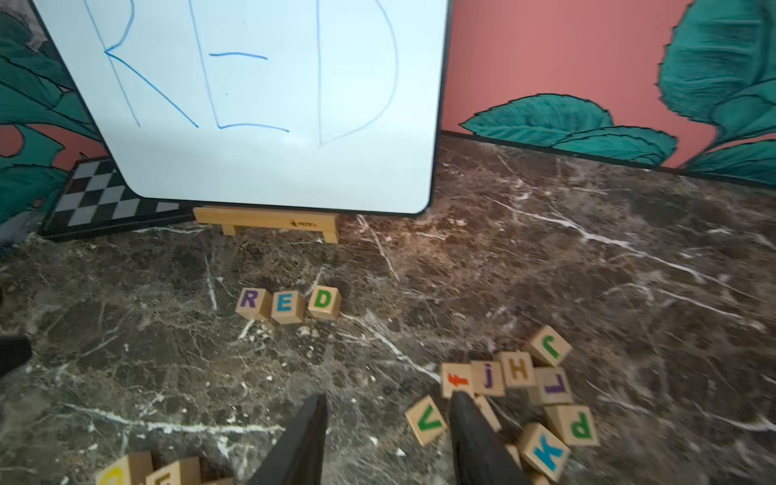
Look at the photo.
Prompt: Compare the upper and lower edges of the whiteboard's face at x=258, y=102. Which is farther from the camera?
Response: The lower edge.

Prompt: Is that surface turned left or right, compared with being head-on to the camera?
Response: Left.

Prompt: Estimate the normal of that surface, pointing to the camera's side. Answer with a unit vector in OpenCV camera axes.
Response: [-0.10, 0.54, -0.83]

